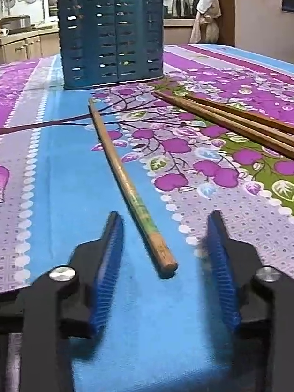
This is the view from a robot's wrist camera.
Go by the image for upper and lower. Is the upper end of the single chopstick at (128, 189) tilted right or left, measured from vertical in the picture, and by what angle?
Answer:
left by 26 degrees
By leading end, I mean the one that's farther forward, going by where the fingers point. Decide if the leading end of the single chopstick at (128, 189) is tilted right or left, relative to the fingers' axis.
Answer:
left
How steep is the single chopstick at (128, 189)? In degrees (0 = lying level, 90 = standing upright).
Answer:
0 degrees
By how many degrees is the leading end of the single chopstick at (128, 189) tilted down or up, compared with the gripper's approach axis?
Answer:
up by 10 degrees
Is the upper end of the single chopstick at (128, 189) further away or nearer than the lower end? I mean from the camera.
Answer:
further away
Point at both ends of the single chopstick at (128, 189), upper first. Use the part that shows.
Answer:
(87, 101) and (172, 276)
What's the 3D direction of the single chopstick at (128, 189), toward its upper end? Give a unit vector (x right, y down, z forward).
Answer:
[-0.31, -0.55, 0.78]
